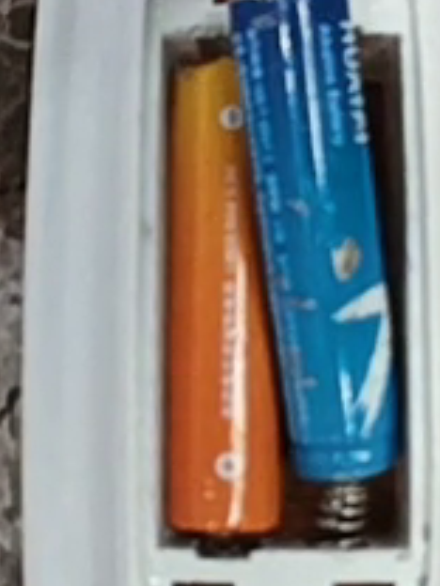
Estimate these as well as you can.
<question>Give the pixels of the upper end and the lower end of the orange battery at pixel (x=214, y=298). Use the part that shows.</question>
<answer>(x=203, y=58) and (x=228, y=538)</answer>
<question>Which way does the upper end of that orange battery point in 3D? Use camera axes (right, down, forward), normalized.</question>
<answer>(-0.05, -0.99, 0.13)</answer>
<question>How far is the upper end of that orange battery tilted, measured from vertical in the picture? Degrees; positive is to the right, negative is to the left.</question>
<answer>-3</answer>
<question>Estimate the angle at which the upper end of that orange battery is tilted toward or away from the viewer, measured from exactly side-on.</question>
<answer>Away by 7°</answer>
